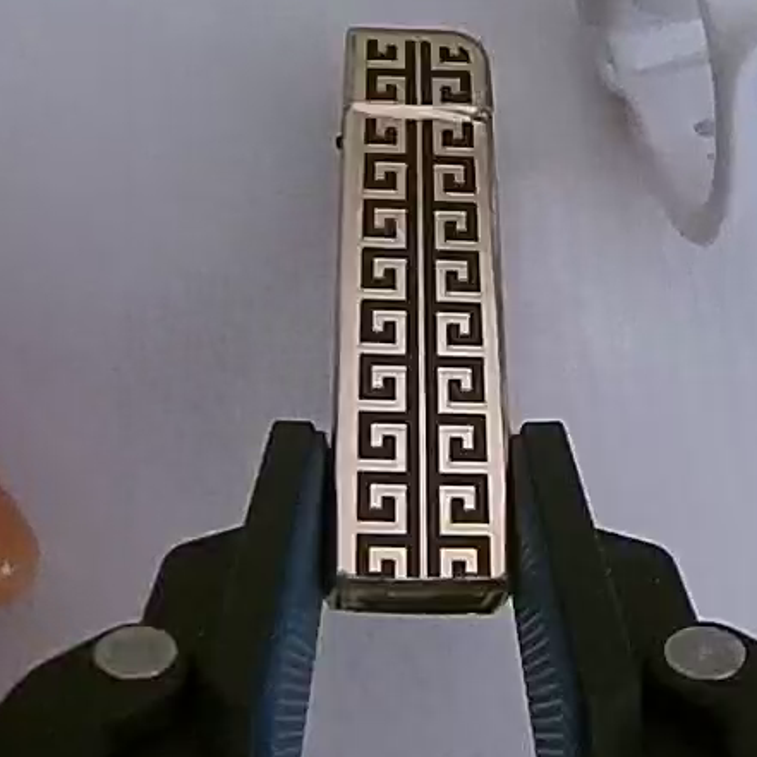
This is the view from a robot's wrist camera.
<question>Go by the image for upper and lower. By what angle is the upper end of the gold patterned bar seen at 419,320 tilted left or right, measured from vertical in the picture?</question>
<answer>2 degrees left</answer>
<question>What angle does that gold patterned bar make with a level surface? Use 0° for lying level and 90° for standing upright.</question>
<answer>17 degrees</answer>
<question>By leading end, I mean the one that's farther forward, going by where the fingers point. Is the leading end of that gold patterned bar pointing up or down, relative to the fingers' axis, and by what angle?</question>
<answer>40 degrees up</answer>
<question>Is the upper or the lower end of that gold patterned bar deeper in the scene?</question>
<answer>Upper</answer>
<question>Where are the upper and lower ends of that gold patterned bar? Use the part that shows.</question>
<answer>410,29 and 428,611</answer>
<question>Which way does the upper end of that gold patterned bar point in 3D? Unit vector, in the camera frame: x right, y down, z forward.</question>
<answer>x=-0.01, y=-0.91, z=0.41</answer>
